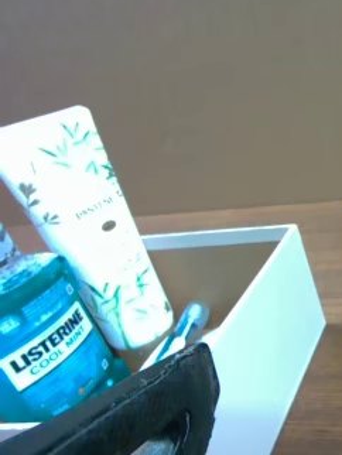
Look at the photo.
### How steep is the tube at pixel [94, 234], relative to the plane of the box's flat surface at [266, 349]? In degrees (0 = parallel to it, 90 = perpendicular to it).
6 deg

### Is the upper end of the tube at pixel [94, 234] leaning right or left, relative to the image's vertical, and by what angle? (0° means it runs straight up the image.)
28 deg left

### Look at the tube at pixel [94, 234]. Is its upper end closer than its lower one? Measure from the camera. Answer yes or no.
yes

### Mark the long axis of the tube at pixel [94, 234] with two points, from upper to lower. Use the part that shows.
[30, 115] and [151, 341]

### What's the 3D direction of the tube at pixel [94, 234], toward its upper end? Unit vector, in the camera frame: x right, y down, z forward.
(-0.37, -0.90, -0.25)

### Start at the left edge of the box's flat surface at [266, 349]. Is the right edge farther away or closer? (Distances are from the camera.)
farther away

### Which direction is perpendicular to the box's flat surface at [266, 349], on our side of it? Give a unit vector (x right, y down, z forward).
(0.80, -0.04, -0.59)

